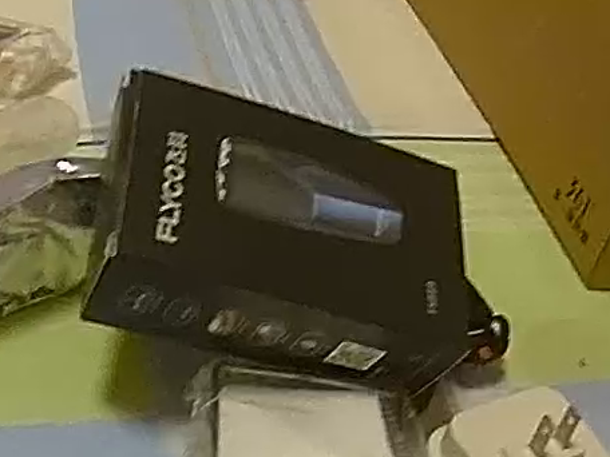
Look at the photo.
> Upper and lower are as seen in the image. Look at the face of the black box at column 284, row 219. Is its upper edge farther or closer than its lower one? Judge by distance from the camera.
farther
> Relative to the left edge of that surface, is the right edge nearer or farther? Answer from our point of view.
farther
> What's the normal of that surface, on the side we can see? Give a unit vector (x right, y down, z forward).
[0.43, -0.50, -0.75]
